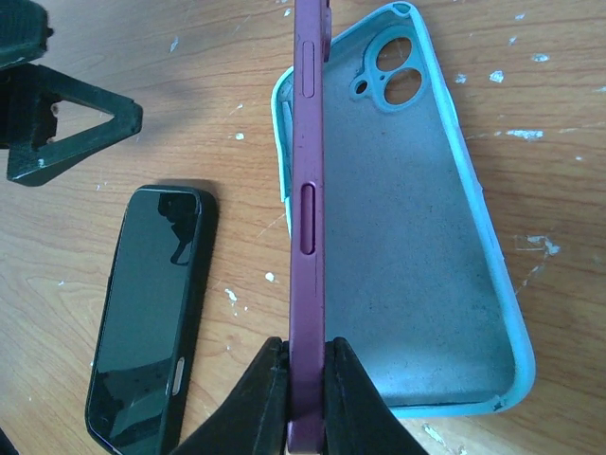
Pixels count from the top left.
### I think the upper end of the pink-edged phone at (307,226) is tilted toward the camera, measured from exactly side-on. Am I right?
no

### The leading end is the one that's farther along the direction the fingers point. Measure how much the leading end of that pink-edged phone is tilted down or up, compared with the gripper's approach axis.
47 degrees up

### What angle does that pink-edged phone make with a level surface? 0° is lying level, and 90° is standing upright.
4 degrees

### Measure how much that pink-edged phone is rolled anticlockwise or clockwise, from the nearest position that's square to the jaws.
1 degree clockwise

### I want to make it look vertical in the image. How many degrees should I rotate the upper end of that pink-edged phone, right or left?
0 degrees

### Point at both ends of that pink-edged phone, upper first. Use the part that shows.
(307,0) and (307,452)

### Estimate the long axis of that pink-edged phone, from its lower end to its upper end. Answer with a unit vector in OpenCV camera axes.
[0.00, -0.96, 0.27]

